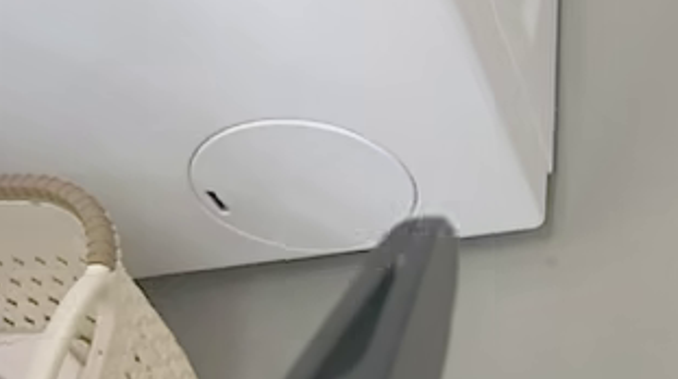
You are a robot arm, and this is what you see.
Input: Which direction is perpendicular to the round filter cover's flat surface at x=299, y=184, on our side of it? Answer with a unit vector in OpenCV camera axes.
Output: [-0.15, 0.81, -0.57]
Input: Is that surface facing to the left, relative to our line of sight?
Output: Yes
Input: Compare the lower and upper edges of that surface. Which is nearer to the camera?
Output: Upper
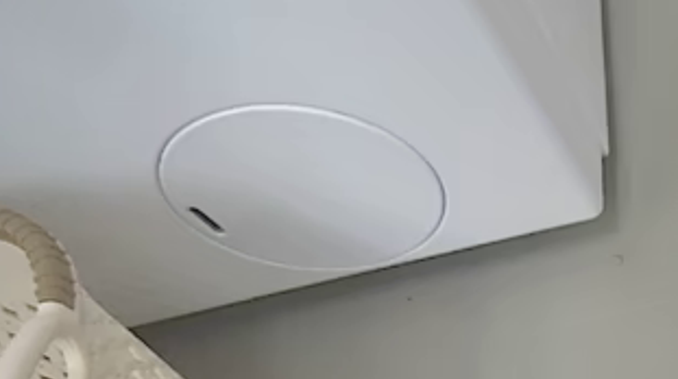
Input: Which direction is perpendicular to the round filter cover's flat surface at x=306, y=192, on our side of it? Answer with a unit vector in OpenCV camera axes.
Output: [-0.10, 0.80, -0.59]
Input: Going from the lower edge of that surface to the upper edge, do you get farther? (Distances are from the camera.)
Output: No
